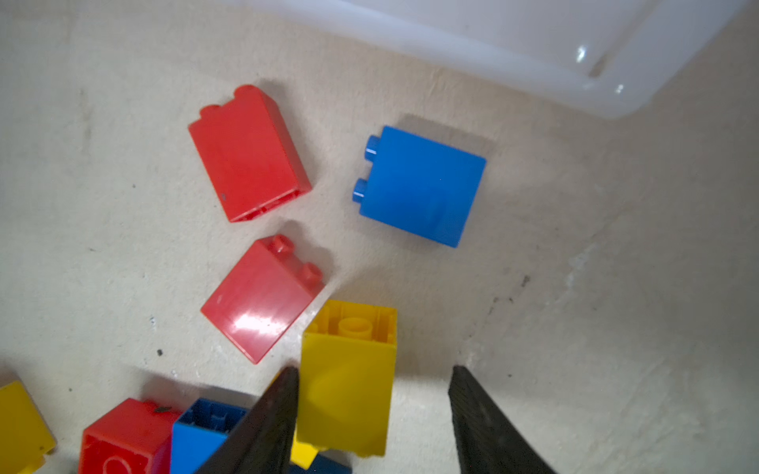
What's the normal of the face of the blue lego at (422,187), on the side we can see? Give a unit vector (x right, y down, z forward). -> [-0.07, 0.13, -0.99]
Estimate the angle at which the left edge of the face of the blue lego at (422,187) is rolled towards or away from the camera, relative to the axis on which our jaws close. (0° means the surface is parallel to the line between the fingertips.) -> Away by 5°
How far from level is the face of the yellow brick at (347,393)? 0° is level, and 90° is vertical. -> 7°
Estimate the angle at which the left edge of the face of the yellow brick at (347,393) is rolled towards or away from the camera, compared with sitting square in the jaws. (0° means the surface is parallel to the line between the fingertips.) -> Away by 6°
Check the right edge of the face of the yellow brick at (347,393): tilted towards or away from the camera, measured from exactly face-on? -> Towards
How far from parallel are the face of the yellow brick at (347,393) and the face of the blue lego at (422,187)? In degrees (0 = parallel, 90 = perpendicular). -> 7°
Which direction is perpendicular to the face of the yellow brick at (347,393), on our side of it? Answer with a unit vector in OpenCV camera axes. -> [-0.08, 0.01, -1.00]
